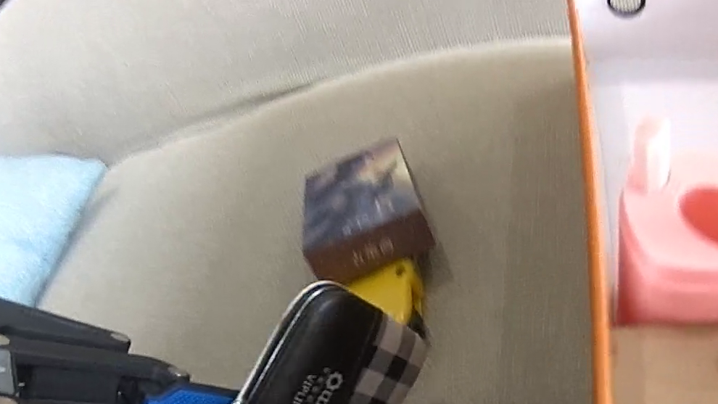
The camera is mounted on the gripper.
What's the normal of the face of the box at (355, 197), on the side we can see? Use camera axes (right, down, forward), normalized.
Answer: [-0.36, -0.73, -0.58]
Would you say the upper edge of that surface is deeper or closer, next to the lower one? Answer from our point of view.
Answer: deeper
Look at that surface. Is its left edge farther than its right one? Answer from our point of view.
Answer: yes
